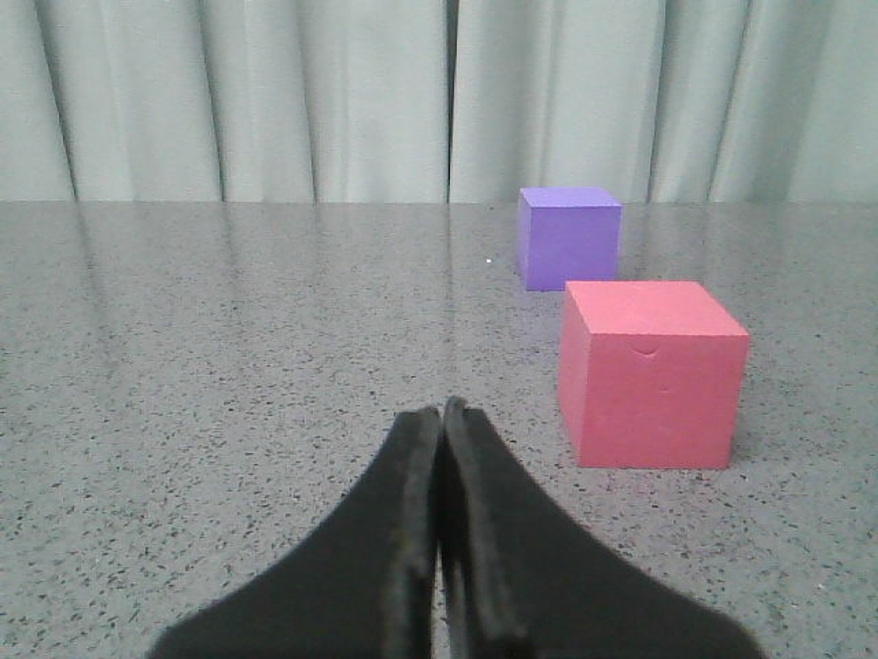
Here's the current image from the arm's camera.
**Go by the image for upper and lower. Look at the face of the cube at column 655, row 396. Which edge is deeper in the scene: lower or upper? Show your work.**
Normal (right, down, forward): [-0.05, 0.40, -0.91]
Result: the lower edge

